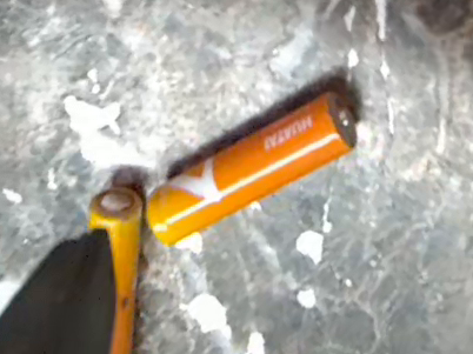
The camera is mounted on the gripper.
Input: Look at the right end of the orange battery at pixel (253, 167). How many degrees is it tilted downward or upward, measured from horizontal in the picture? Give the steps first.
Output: Ends: right (352, 113); left (148, 224)
Result: up by 29 deg
